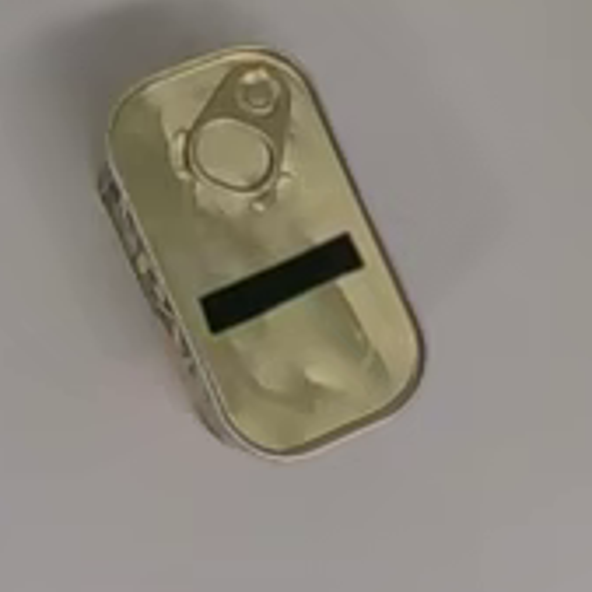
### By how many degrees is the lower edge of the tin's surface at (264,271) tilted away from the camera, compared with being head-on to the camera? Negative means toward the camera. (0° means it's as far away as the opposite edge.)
-8

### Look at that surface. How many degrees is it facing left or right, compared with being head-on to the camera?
10 degrees right

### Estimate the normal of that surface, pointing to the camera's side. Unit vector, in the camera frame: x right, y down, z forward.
x=0.19, y=-0.12, z=-0.98

